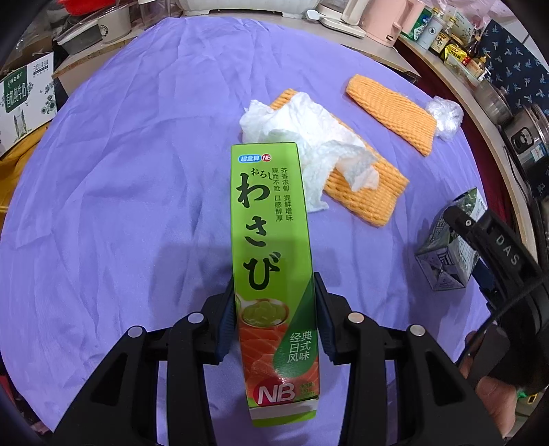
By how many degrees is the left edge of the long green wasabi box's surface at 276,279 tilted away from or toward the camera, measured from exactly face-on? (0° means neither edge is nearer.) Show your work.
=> Normal (right, down, forward): [0.10, -0.29, -0.95]
Result: 6° toward the camera
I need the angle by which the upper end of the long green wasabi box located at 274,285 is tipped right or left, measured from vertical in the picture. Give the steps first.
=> Ends: upper 265,142; lower 285,425
Result: 4° left
